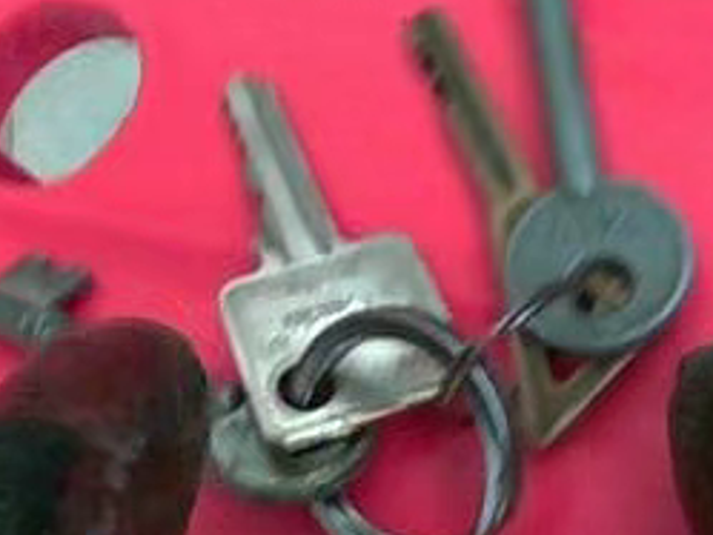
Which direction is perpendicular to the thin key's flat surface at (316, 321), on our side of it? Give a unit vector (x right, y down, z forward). (-0.13, -0.56, -0.82)
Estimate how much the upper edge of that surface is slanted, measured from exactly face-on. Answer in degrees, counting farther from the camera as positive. 32
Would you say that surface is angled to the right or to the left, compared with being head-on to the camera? To the left
